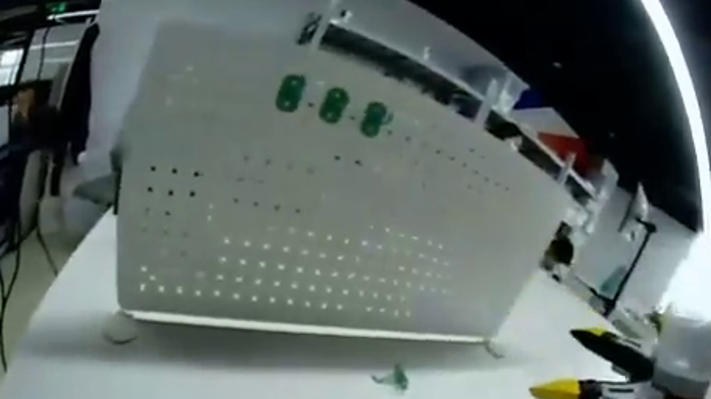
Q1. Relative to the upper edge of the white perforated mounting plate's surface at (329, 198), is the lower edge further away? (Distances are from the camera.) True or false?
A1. True

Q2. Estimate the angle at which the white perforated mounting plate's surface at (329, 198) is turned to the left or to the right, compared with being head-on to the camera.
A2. 17° to the right

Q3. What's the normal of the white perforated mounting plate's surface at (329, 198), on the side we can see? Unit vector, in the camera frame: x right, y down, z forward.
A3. [0.34, 0.30, -0.89]

